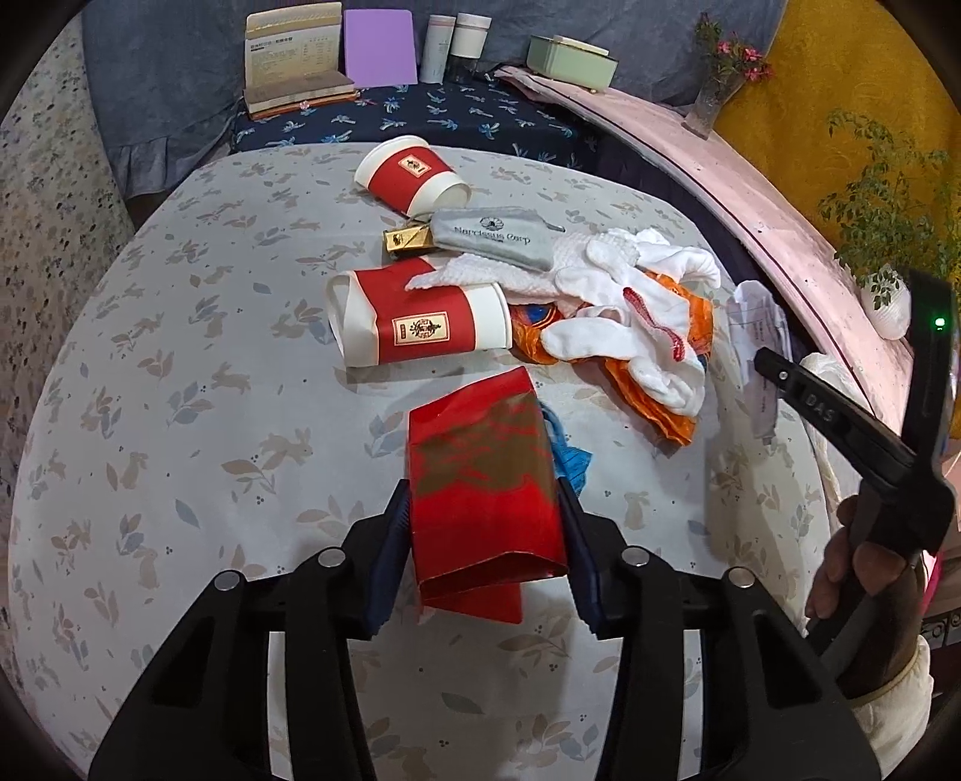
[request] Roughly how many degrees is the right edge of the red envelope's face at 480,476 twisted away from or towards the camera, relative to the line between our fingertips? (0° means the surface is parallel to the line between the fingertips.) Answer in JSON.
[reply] {"direction": "towards", "degrees": 16}
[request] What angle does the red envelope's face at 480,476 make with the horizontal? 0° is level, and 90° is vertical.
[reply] 33°
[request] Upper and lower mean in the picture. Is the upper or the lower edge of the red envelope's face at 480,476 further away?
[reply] The upper edge
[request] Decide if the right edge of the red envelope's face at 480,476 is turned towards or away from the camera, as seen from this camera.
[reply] Towards
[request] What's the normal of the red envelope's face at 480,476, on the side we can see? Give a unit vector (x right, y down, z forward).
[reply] [-0.27, -0.76, -0.59]
